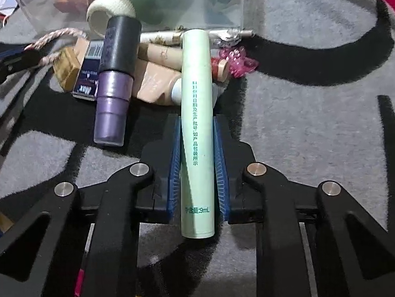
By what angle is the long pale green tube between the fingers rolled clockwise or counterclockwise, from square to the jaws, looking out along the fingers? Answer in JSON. {"direction": "none", "degrees": 0}
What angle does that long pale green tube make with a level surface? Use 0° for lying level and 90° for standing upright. 15 degrees
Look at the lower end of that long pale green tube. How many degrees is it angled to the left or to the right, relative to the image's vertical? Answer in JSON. {"direction": "none", "degrees": 0}
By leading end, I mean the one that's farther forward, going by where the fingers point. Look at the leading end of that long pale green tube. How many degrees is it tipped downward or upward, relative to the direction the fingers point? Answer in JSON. {"direction": "up", "degrees": 47}
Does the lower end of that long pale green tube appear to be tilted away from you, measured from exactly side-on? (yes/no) no
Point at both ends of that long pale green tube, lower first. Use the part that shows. (196, 238) and (195, 29)
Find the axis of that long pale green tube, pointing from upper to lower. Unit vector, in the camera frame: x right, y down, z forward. x=0.01, y=0.99, z=-0.13
